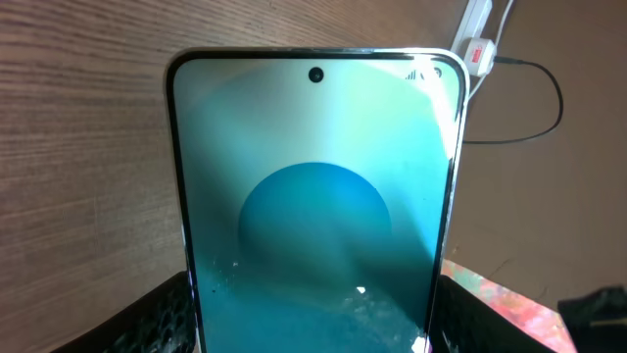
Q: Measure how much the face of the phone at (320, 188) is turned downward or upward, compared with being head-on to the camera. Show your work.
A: Normal (right, down, forward): [-0.02, 0.28, -0.96]
Result: 19° down
